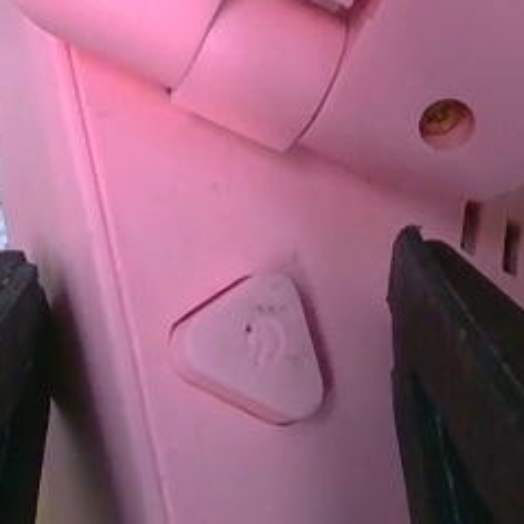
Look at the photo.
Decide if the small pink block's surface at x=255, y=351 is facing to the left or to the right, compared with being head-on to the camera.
to the right
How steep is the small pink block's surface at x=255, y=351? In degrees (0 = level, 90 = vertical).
12°
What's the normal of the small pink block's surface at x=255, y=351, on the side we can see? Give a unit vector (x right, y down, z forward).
(0.40, -0.20, -0.89)
